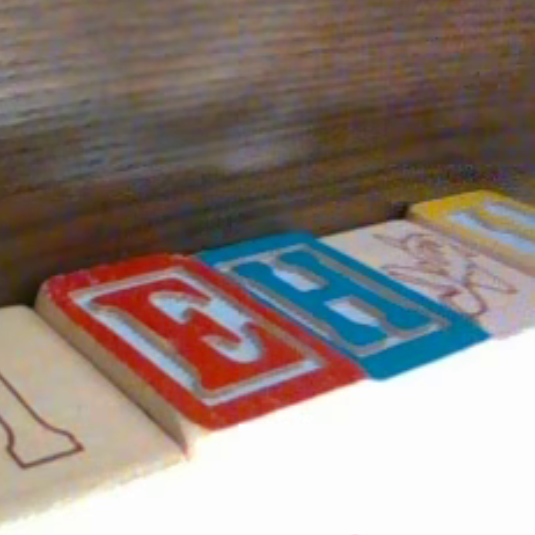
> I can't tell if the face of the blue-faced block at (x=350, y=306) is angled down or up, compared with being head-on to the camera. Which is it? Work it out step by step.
Normal (right, down, forward): x=0.32, y=-0.86, z=-0.40
Result: up
